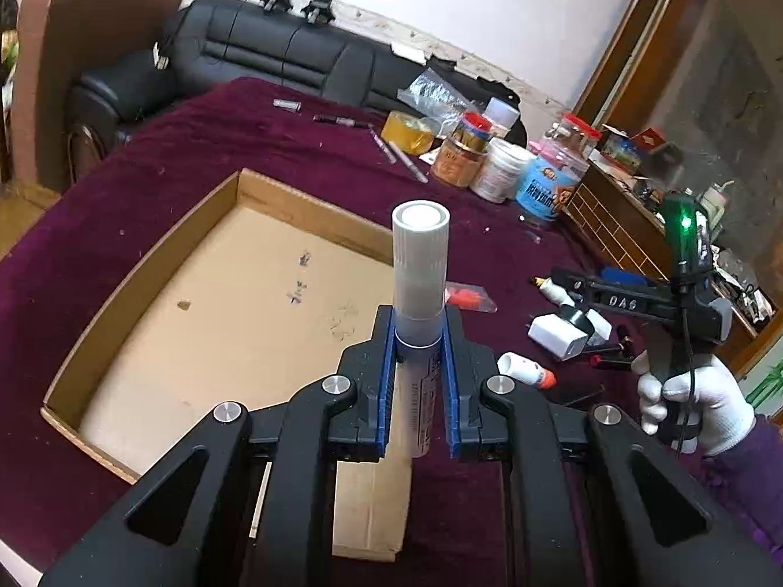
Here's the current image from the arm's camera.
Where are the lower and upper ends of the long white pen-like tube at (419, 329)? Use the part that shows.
(416, 456) and (422, 200)
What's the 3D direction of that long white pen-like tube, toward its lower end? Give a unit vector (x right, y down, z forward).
(0.03, 0.77, 0.64)
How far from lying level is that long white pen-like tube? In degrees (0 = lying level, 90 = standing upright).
65°
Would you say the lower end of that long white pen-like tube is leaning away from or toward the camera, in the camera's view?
away from the camera
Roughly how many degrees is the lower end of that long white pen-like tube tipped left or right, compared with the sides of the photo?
1° left
